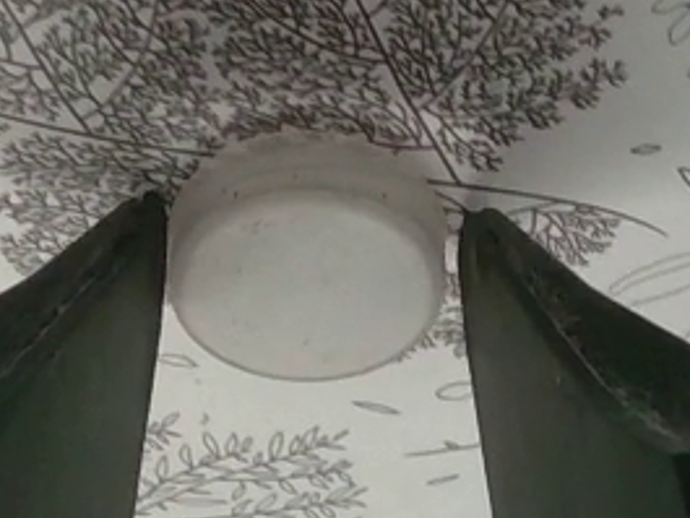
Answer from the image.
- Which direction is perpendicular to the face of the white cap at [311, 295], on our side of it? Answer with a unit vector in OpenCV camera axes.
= x=0.02, y=0.70, z=-0.72
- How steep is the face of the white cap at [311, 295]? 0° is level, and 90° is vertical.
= 3 degrees
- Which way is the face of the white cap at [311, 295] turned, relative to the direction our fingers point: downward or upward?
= upward
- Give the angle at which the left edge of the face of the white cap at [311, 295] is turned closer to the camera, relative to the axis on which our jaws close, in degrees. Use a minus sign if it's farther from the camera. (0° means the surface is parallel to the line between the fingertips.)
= 0
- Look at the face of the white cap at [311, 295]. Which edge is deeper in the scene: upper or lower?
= the lower edge
